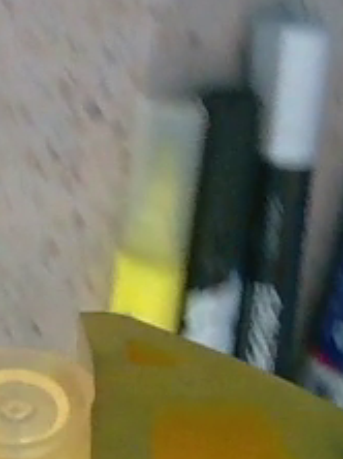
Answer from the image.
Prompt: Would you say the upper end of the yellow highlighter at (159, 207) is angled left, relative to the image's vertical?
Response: No.

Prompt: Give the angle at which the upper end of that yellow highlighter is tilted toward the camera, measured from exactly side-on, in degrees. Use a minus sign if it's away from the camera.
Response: 7

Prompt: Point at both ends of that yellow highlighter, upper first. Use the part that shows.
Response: (178, 93) and (139, 325)

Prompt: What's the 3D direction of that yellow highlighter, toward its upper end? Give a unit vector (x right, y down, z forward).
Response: (0.18, -0.97, -0.15)

